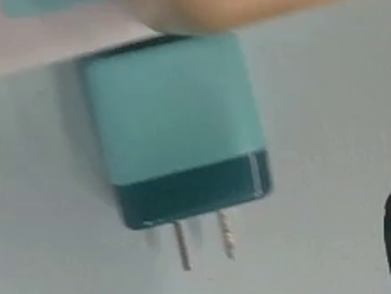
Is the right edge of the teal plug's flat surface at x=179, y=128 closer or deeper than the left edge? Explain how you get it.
Normal (right, down, forward): [0.22, 0.07, -0.97]
Result: Deeper
